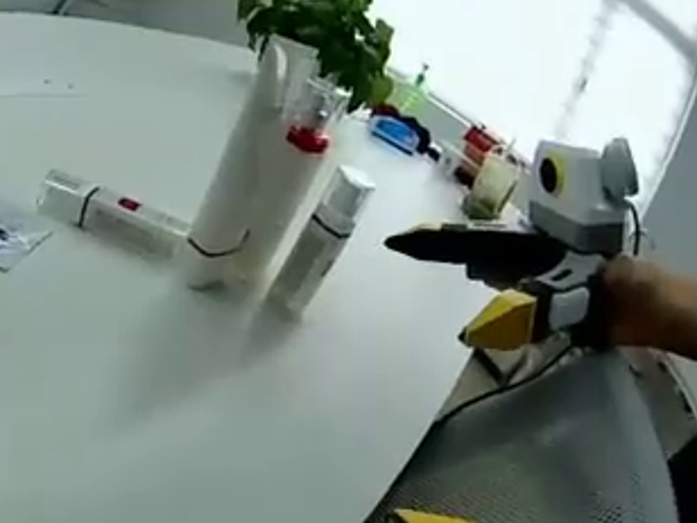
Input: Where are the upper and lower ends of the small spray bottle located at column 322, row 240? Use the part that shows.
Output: column 358, row 171 and column 282, row 307
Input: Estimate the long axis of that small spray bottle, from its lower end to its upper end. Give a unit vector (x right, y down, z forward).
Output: [0.51, -0.78, -0.36]
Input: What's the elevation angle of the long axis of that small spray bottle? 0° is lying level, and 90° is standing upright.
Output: 88°
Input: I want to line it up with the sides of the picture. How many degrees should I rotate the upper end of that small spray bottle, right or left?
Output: turn it left by 29°
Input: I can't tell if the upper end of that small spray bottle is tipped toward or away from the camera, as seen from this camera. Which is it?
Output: toward
